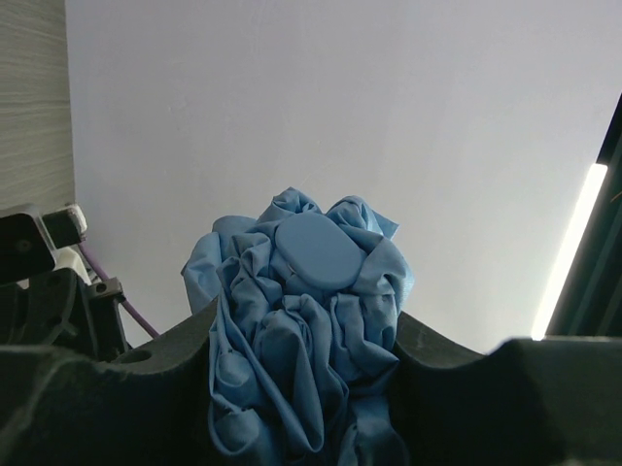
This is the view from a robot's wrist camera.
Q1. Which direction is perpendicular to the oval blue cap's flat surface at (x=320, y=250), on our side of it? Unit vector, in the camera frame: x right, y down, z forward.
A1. x=0.11, y=-0.67, z=-0.74

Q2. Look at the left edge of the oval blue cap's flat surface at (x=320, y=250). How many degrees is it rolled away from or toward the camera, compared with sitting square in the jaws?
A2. 6° toward the camera

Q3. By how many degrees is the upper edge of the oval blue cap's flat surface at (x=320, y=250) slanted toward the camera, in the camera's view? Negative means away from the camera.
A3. -40

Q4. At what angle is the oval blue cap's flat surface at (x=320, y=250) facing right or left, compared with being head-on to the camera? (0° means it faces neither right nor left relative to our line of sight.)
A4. 9° right

